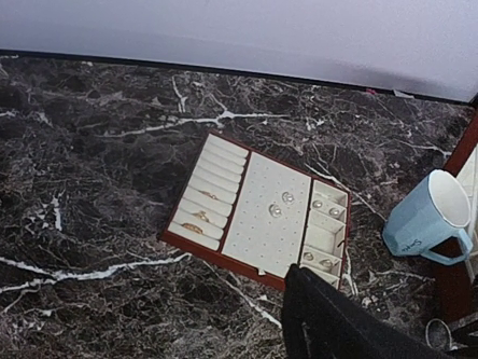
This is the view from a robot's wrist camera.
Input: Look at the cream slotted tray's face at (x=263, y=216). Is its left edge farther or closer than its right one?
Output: Closer.
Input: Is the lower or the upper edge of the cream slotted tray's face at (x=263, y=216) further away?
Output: Upper.
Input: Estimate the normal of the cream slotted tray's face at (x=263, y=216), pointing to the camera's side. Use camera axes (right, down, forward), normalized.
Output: (0.38, -0.52, -0.77)
